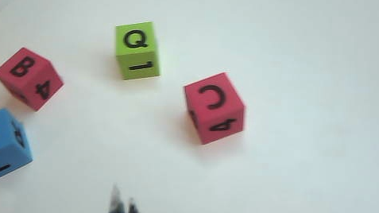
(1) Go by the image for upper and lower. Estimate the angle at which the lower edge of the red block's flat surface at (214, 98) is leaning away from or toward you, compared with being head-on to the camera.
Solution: Toward me by 33°
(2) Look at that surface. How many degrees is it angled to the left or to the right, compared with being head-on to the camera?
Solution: To the left by 1°
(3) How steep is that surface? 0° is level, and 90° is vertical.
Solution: 1°
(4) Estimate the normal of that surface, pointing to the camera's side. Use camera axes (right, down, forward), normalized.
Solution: [-0.08, -0.53, -0.85]
